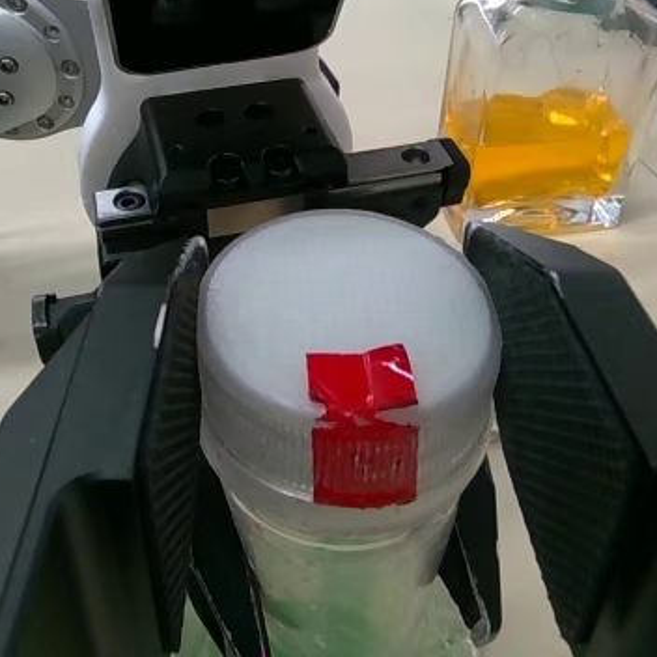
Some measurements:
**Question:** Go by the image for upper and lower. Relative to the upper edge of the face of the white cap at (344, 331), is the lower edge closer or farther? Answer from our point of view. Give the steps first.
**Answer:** Normal (right, down, forward): x=0.02, y=-0.69, z=-0.72
Result: closer

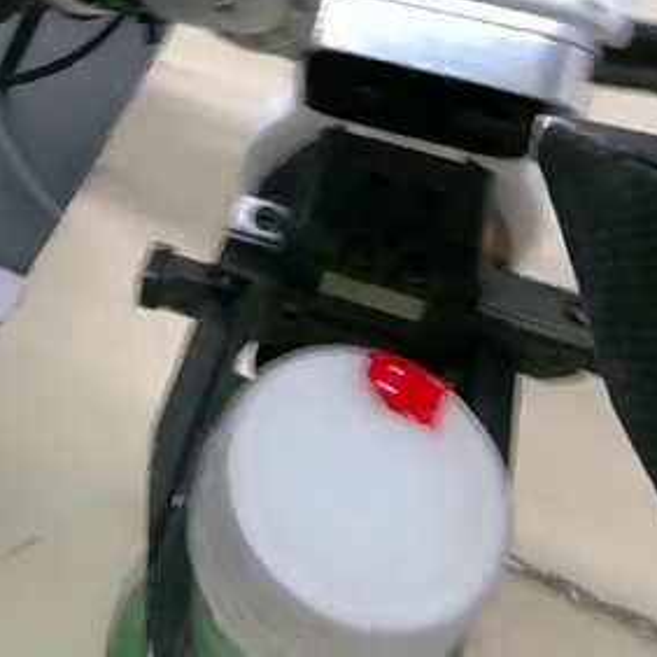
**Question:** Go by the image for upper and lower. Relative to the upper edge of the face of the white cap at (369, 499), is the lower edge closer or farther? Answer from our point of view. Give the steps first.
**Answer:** Normal (right, down, forward): x=0.19, y=-0.46, z=-0.87
Result: closer

